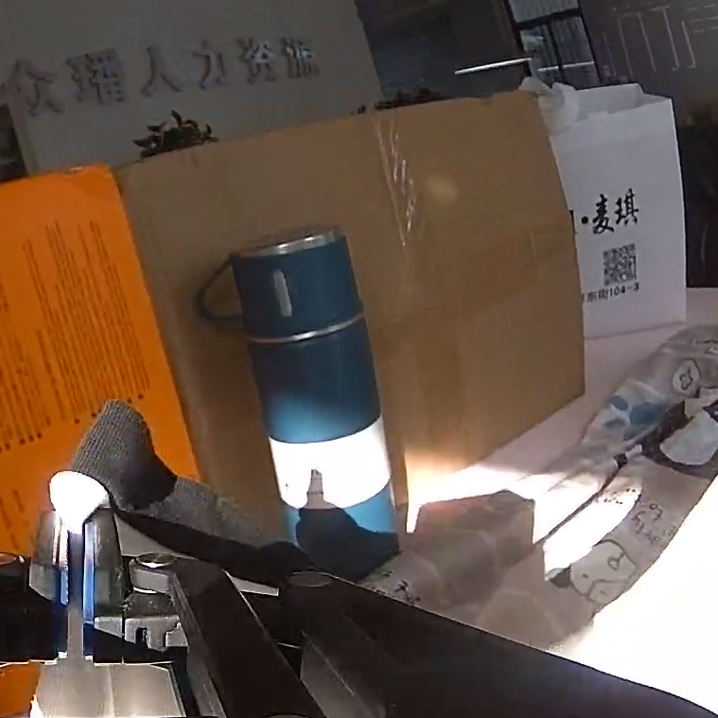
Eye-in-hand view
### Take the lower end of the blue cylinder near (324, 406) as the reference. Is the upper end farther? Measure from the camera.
No.

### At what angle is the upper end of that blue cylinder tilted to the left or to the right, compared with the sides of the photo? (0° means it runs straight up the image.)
11 degrees left.

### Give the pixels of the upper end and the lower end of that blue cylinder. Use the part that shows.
(287, 235) and (352, 578)

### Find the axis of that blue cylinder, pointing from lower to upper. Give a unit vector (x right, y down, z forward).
[-0.18, -0.94, -0.27]

